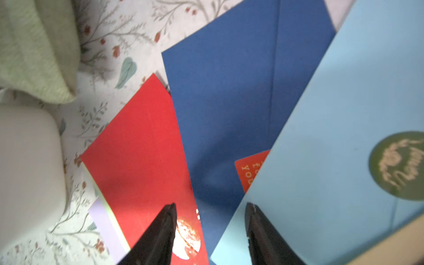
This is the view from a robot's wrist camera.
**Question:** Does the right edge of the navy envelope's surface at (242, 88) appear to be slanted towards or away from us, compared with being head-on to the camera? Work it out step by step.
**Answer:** Normal (right, down, forward): (-0.36, 0.05, -0.93)
Result: towards us

